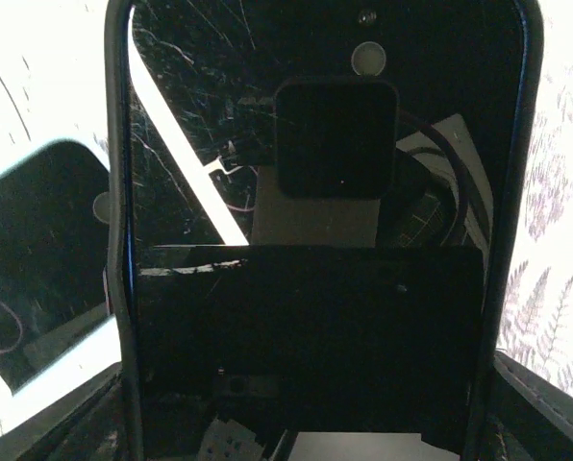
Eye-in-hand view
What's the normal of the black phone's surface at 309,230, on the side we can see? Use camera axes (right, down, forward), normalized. [-0.02, 0.20, -0.98]
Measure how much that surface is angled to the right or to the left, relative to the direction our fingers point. Right by 2 degrees.
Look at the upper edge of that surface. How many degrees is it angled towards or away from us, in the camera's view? Towards by 11 degrees.
